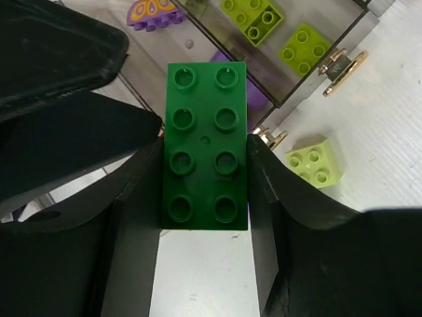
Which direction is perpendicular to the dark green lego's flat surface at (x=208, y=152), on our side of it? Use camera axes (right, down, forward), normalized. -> [-0.05, -0.06, -1.00]
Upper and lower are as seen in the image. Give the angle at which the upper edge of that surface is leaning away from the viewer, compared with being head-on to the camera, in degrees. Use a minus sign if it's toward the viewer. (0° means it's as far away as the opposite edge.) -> 5
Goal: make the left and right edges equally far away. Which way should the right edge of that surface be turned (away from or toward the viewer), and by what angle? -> Turn it 3 deg away from the viewer
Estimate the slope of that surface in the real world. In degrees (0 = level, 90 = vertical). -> 33 deg
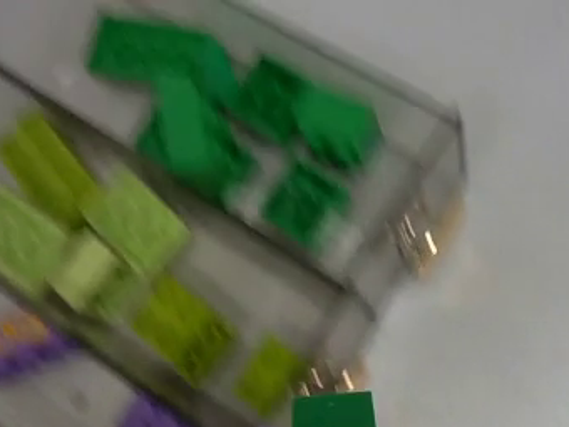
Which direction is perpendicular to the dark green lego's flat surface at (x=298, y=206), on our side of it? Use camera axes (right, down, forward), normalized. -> [-0.13, -0.25, -0.96]
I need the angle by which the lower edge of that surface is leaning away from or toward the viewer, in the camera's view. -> 15 deg toward
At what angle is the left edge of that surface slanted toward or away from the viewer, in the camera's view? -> 7 deg away
